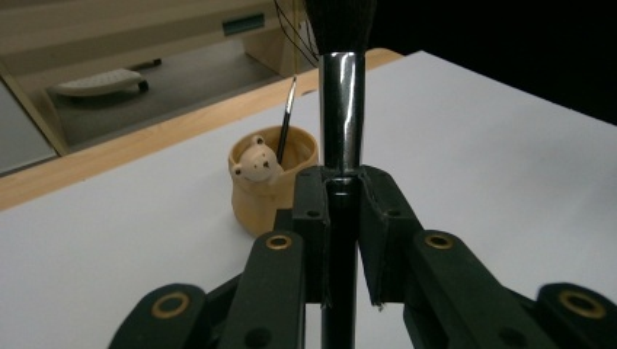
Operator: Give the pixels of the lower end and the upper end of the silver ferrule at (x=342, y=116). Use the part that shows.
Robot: (x=340, y=176) and (x=345, y=52)
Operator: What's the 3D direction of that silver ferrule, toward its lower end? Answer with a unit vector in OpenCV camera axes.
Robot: [-0.02, 0.98, 0.21]
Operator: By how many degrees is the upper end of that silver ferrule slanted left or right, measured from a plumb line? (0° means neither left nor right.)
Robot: left by 2°
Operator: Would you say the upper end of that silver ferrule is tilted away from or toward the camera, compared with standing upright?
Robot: away
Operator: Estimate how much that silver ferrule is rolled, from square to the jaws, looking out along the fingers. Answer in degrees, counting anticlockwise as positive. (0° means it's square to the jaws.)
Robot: -1
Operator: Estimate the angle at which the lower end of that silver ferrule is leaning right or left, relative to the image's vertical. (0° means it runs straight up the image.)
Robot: left by 2°
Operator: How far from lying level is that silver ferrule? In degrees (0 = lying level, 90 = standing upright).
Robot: 59°
